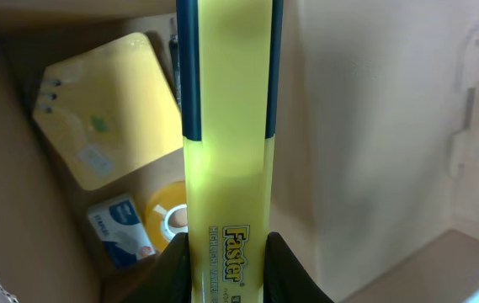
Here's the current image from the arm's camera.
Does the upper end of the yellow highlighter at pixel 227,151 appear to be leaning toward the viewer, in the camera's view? Yes.
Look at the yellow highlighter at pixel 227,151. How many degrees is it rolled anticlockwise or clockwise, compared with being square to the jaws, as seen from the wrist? 2° anticlockwise.
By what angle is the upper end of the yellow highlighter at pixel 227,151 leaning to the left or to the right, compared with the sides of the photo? 1° to the left.
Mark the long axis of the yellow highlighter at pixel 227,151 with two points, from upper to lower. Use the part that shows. 225,0 and 230,302
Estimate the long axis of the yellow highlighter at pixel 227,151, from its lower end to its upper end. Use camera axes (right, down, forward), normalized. (0.00, -0.93, -0.36)
